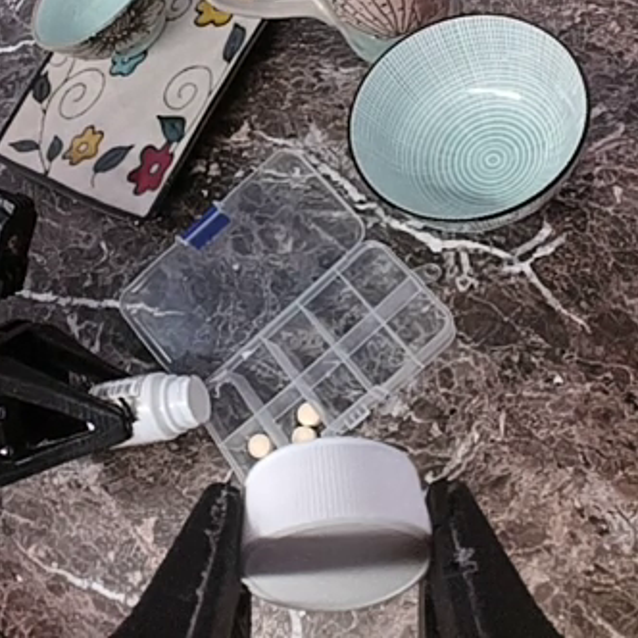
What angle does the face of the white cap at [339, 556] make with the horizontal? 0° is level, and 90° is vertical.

62 degrees

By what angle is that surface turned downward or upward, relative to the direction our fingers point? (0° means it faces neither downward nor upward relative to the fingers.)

1 degree down

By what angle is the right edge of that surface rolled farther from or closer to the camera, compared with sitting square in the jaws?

6 degrees farther

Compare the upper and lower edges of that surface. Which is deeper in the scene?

lower

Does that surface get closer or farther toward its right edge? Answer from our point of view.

farther

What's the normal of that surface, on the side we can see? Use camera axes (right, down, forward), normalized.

x=0.08, y=0.62, z=-0.78

